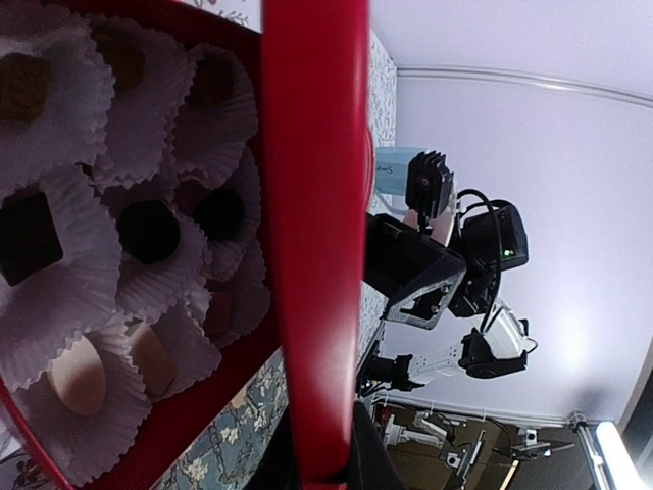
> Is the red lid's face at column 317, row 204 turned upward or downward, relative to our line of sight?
Down.
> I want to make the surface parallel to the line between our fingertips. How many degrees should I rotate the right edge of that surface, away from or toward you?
0°.
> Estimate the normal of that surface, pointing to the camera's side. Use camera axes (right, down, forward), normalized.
(0.01, 0.40, -0.92)
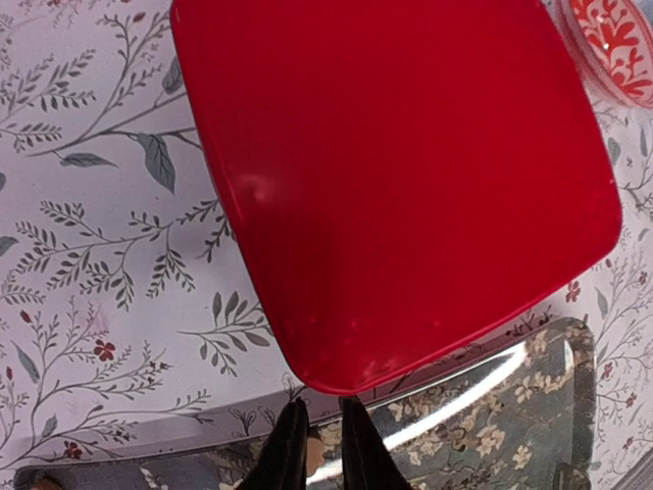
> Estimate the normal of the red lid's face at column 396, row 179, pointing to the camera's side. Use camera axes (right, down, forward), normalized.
(0.12, 0.03, -0.99)
